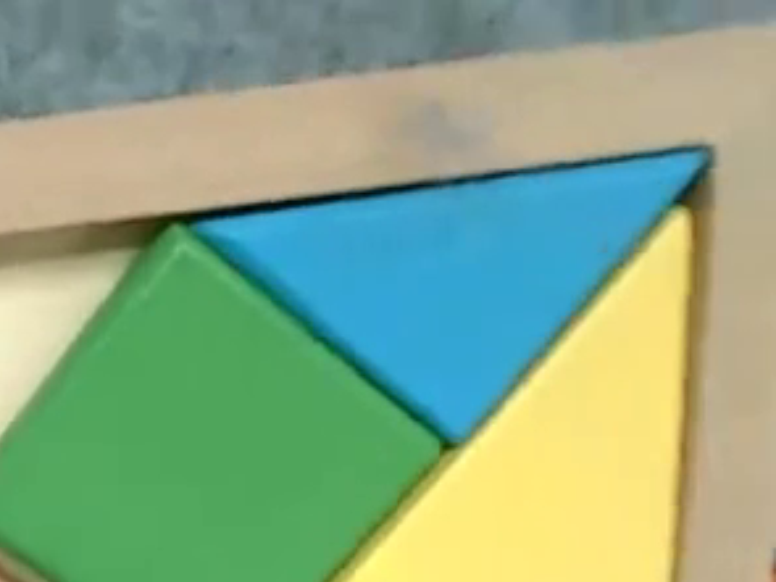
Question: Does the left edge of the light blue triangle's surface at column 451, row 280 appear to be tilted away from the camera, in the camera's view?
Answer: No

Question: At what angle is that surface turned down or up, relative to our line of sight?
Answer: Down by 3°

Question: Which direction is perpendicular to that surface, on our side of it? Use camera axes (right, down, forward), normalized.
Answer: [0.35, 0.05, -0.94]

